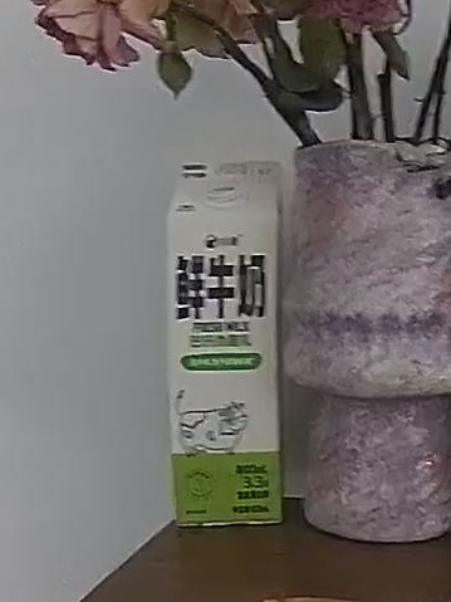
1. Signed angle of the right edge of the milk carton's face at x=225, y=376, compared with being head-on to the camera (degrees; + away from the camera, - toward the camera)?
-6
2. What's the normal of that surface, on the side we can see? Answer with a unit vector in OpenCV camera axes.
x=-0.11, y=0.06, z=-0.99
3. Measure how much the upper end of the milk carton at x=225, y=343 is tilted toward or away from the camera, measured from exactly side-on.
6 degrees toward
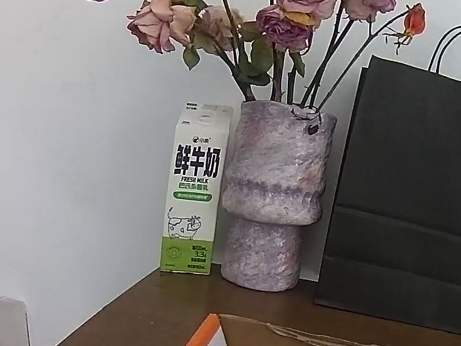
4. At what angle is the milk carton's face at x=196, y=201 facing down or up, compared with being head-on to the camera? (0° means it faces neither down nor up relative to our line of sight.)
7 degrees down
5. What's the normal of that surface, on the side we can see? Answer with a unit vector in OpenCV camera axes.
x=0.00, y=0.06, z=-1.00
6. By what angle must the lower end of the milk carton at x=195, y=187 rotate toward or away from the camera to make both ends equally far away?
Turn it 6 degrees toward the camera
